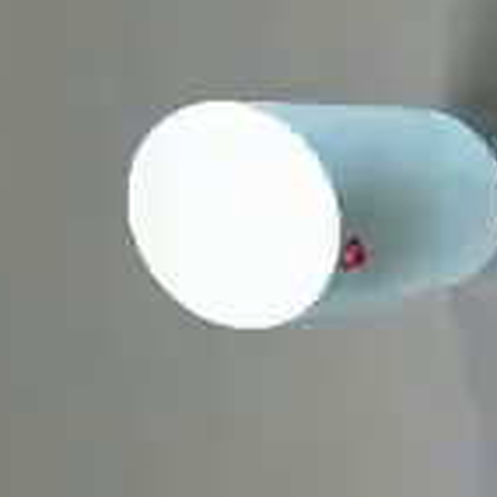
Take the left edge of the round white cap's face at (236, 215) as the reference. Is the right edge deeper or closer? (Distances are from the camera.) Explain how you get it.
Normal (right, down, forward): [-0.46, 0.09, -0.88]
Result: closer
